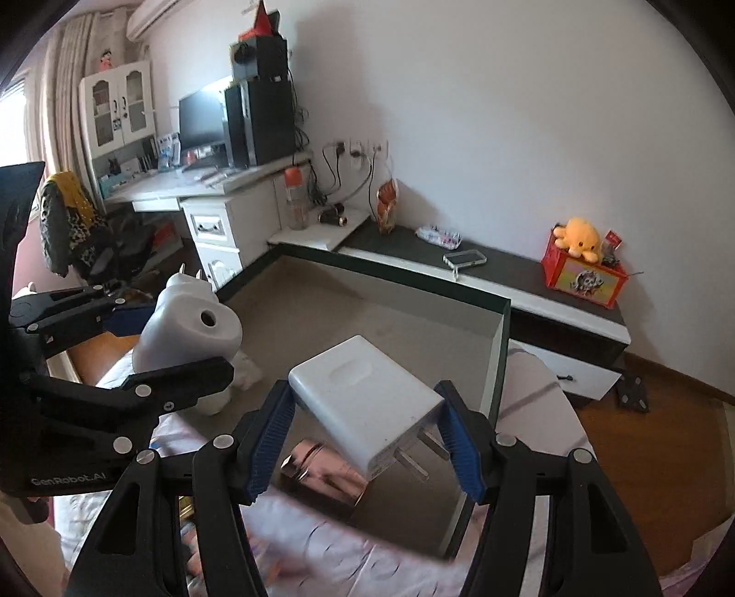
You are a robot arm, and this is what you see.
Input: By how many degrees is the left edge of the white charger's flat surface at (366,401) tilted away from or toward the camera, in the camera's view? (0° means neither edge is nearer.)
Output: Away from the camera by 1 deg
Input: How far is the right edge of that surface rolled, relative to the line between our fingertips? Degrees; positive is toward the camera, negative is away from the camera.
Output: 2
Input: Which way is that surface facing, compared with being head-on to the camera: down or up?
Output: Up
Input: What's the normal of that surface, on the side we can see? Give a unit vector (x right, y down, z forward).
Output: [-0.02, -0.80, -0.60]
